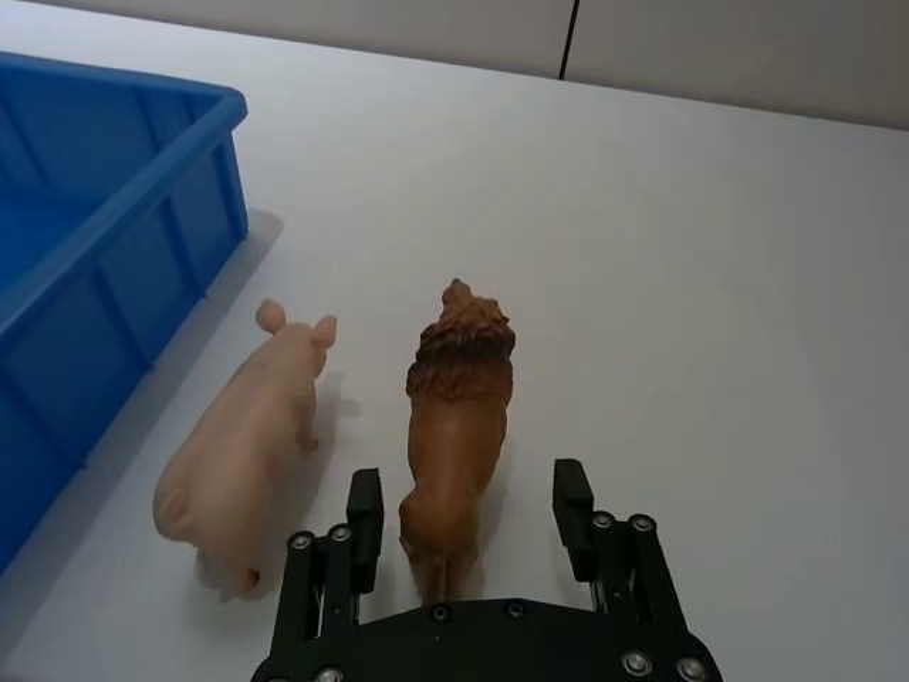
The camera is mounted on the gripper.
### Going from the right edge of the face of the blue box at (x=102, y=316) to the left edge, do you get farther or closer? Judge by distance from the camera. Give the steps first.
Normal (right, down, forward): (0.97, 0.23, 0.03)
Result: Closer

